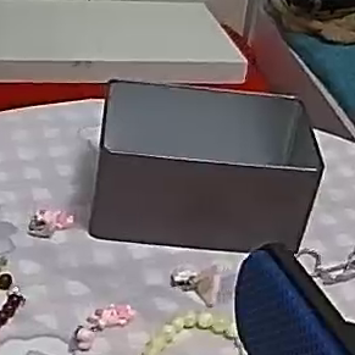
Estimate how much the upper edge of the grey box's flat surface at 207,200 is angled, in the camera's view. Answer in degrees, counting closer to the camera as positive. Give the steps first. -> Normal (right, down, forward): x=0.03, y=0.56, z=-0.83
Result: 36
